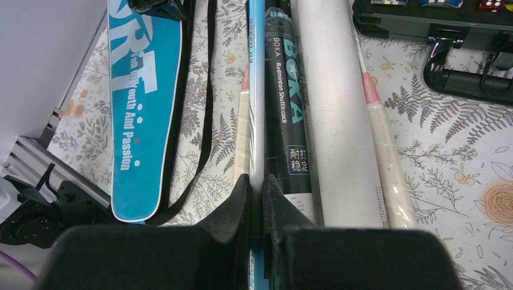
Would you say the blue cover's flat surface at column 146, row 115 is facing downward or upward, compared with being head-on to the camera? up
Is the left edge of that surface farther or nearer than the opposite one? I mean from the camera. farther
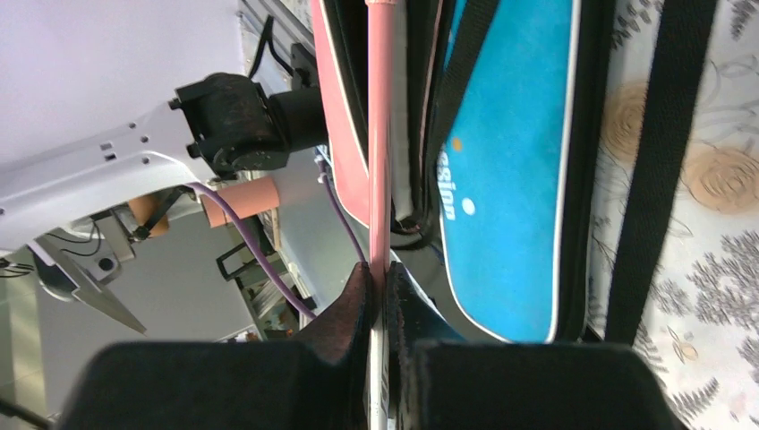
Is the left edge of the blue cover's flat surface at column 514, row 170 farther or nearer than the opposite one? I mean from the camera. farther
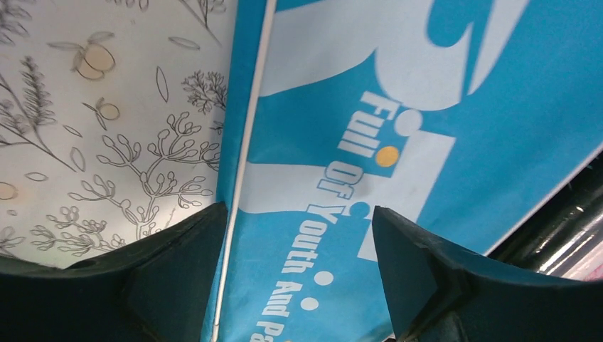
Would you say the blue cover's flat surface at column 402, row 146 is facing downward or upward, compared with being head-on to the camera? down
